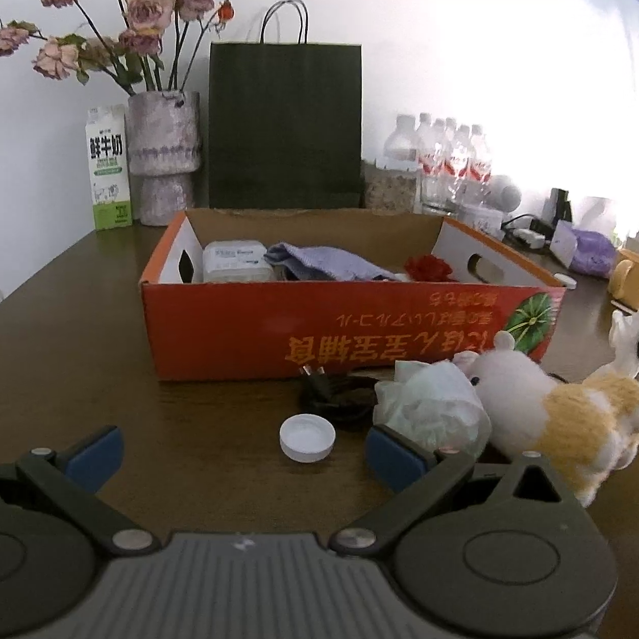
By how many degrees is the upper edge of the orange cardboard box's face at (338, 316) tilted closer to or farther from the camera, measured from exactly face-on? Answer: 31 deg closer to the camera
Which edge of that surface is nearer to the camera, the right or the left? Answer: the left edge
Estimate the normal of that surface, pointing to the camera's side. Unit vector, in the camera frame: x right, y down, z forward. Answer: x=0.20, y=0.50, z=-0.84
